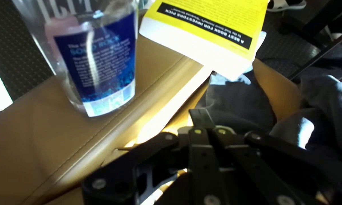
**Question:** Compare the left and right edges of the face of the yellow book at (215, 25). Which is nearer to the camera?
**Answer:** left

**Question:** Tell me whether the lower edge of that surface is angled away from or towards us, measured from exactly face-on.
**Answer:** towards

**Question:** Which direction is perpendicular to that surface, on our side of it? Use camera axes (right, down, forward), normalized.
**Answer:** [0.16, -0.42, -0.90]

